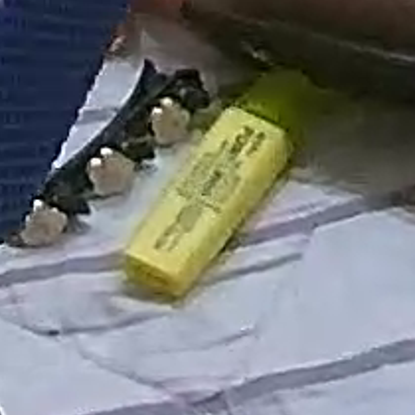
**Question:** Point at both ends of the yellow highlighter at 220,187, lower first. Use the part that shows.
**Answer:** 139,294 and 301,78

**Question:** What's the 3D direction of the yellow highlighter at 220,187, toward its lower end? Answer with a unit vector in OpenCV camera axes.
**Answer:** x=-0.48, y=0.66, z=-0.58

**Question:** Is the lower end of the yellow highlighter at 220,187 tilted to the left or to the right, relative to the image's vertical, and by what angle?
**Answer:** 37 deg left

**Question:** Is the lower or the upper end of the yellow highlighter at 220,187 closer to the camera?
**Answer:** lower

